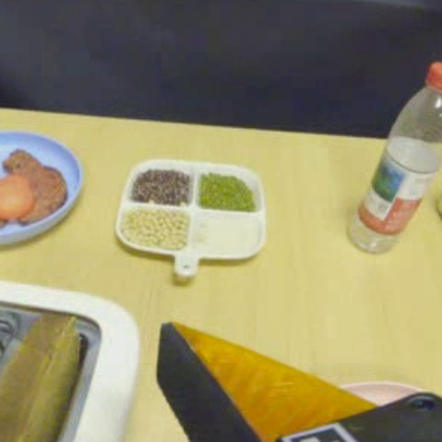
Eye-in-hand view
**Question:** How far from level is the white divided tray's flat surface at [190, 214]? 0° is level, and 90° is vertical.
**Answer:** 2°.

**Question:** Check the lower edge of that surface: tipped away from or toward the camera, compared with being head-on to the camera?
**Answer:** Toward the camera.

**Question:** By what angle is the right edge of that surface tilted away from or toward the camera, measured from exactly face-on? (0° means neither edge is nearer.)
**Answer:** Away from the camera by 9°.

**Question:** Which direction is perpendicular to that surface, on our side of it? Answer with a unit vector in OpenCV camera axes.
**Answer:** x=0.15, y=-0.68, z=-0.71

